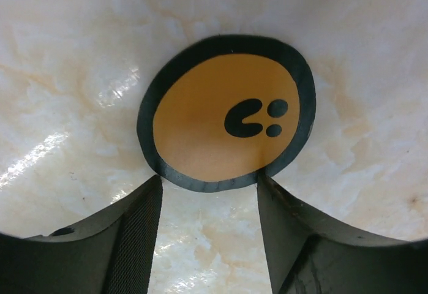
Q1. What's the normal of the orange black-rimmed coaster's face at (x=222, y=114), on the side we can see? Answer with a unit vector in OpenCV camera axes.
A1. x=0.03, y=0.57, z=-0.82

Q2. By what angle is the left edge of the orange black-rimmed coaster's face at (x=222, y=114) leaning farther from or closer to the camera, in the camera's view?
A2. 4 degrees closer

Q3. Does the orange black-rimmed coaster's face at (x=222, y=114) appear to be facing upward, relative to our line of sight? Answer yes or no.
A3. no

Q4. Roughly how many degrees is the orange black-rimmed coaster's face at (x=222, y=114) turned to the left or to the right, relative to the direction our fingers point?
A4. 1 degree right

